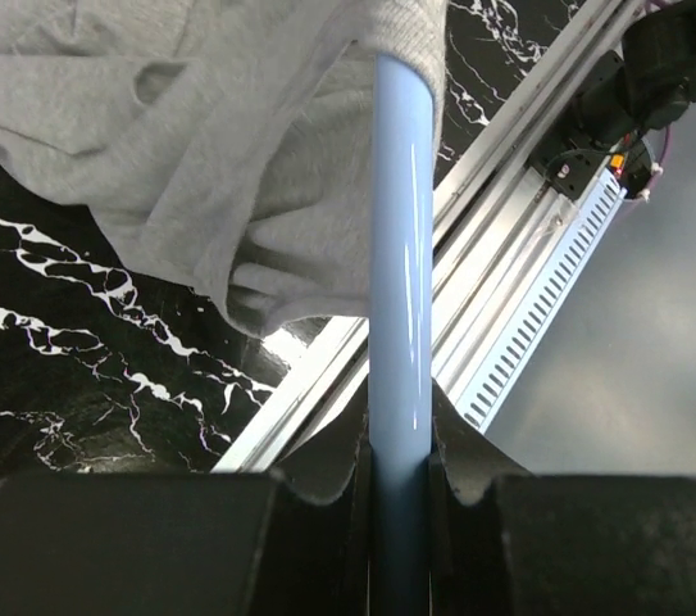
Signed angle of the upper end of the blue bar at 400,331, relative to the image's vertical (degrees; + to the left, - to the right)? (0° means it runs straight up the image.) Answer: -1
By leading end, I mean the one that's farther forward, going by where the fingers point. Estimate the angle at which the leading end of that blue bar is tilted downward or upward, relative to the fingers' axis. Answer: 35 degrees up
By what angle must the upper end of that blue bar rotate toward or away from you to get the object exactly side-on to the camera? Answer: turn it 4 degrees toward me
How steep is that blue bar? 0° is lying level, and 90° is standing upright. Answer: 3 degrees
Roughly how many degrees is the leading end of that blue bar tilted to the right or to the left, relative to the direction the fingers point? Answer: 0 degrees
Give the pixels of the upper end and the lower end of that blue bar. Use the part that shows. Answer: 404,57 and 396,615
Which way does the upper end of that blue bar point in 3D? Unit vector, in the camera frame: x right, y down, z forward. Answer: (0.02, -0.99, 0.10)
